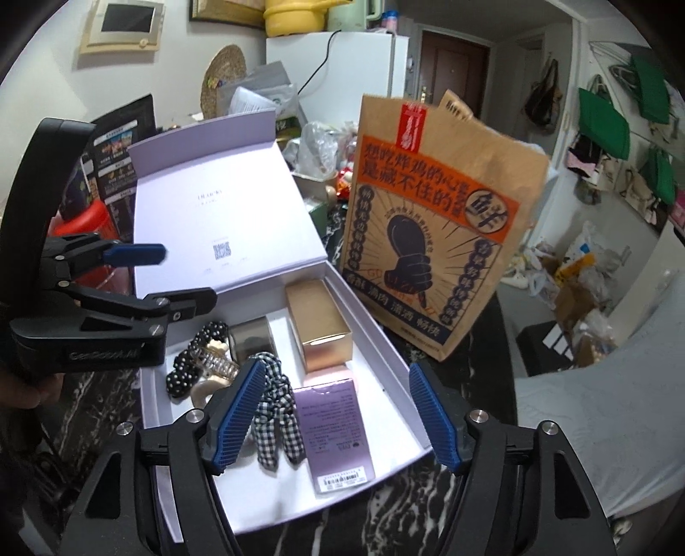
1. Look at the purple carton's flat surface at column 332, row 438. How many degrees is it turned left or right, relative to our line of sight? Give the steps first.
Normal (right, down, forward): x=0.09, y=-0.47, z=-0.88
Result: 3 degrees right
